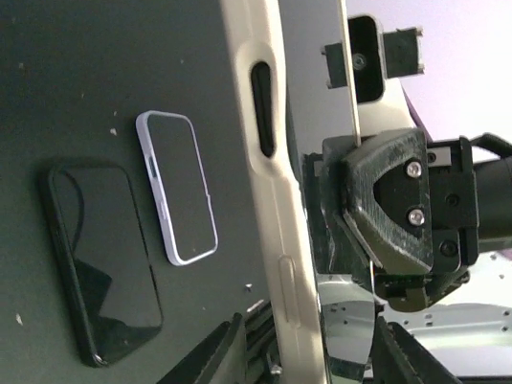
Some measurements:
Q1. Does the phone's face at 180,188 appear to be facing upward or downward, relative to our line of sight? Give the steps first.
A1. Normal (right, down, forward): [0.87, -0.18, -0.45]
Result: Up

